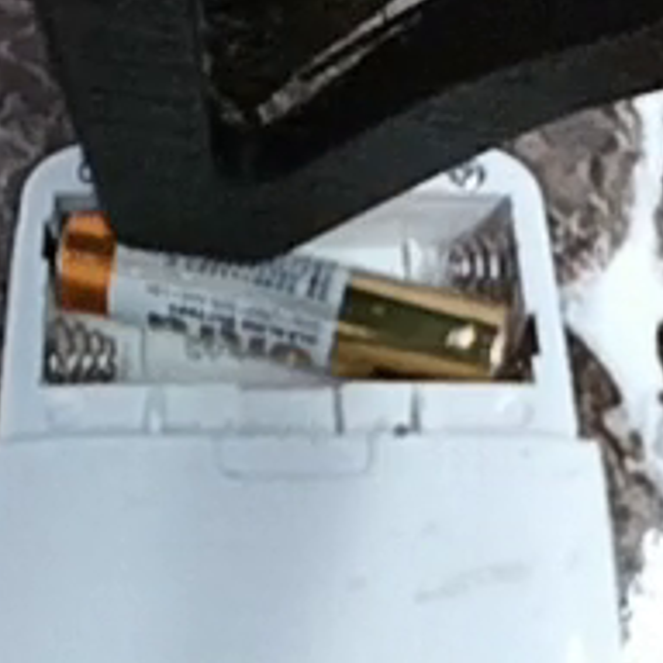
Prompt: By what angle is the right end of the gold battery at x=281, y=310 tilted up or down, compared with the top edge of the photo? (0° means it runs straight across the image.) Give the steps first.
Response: Ends: right x=511, y=354; left x=50, y=274
Result: Down by 10 deg.

